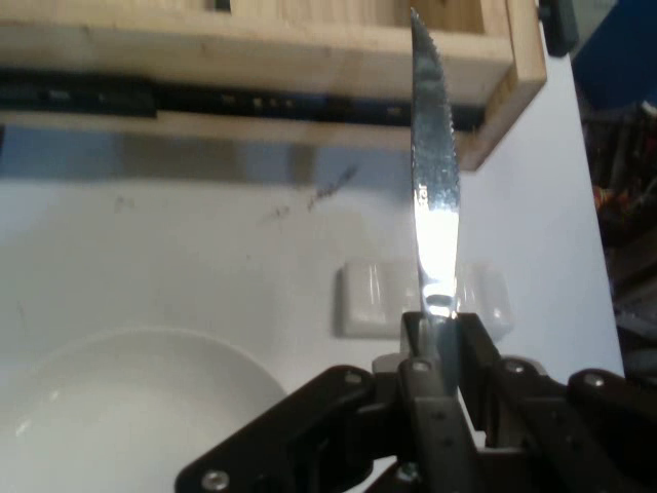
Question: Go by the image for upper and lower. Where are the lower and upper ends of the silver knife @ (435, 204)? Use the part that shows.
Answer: (445, 392) and (426, 8)

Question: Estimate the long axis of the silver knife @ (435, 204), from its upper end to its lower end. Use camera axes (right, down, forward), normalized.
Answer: x=-0.01, y=0.94, z=-0.34

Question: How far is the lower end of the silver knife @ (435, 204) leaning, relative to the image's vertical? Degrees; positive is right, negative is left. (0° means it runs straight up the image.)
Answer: 3

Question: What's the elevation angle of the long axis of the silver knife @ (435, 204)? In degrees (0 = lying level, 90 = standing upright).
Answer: 3°

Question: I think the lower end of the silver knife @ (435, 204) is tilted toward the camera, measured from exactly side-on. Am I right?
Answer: yes

